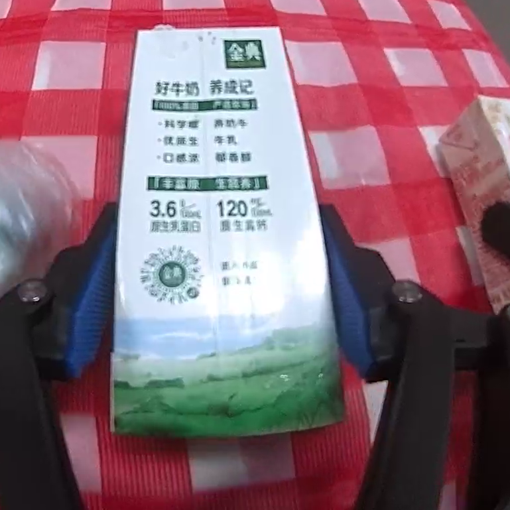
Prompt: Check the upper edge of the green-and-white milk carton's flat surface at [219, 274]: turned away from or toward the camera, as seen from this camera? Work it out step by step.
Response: Normal (right, down, forward): x=0.09, y=-0.29, z=-0.95
Result: away

